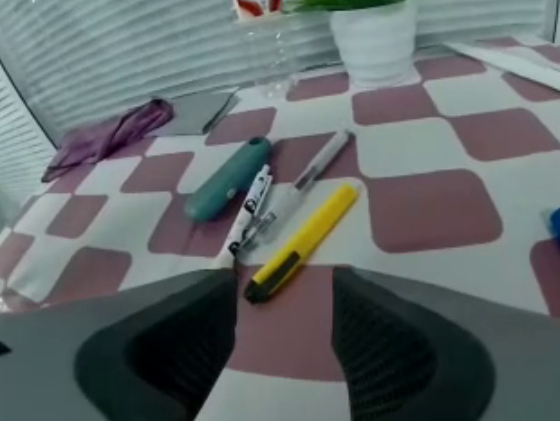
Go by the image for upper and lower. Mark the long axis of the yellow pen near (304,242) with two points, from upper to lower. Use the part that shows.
(354,184) and (250,300)

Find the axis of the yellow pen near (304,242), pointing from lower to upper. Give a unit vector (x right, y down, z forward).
(0.67, -0.66, 0.35)

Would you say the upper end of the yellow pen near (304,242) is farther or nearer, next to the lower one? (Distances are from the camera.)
farther

